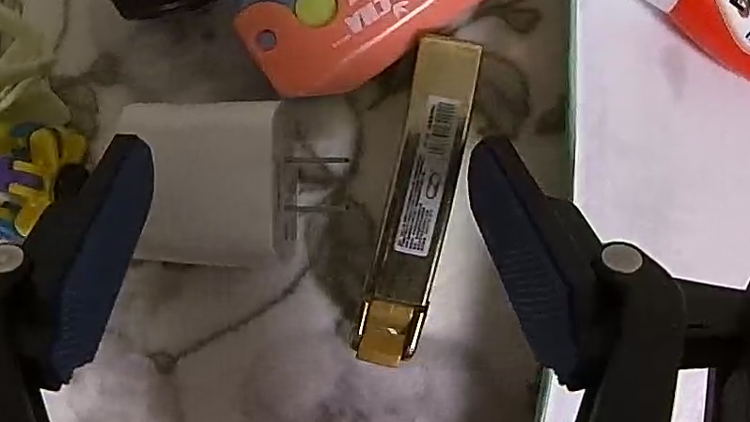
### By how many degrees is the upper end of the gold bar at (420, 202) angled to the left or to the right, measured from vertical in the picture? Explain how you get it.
Ends: upper (452, 37); lower (380, 365)
Result: Right by 12°

